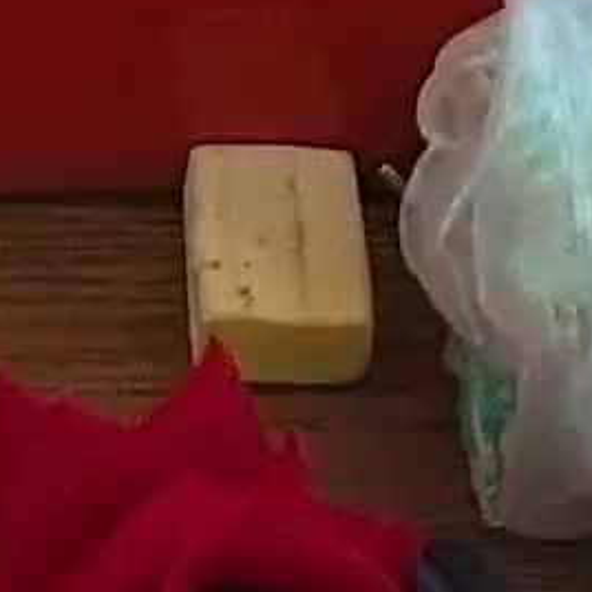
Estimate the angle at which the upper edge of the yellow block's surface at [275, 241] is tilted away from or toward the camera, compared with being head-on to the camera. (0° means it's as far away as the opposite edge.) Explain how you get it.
Normal (right, down, forward): (0.12, -0.66, -0.75)
Result: 43° away.
